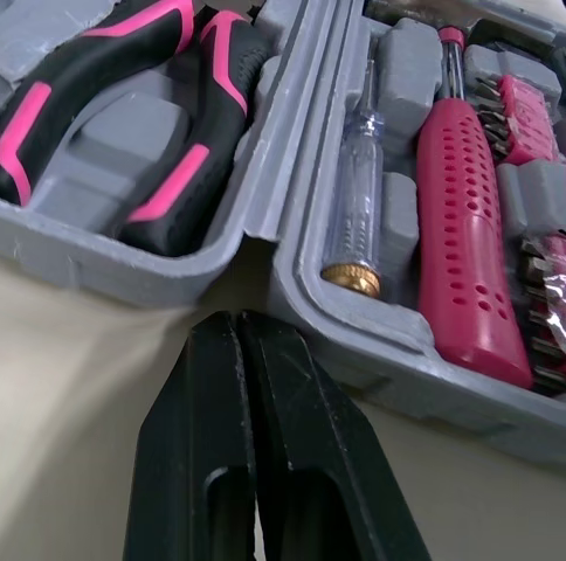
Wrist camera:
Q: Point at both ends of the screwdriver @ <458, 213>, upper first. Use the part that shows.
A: <440, 29> and <474, 387>
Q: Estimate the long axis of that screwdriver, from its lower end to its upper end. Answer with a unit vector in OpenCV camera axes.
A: x=0.16, y=-0.76, z=0.63
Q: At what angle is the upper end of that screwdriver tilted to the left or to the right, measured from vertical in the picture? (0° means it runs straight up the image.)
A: To the left by 5 deg.
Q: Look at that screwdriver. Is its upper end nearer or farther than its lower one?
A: Farther.
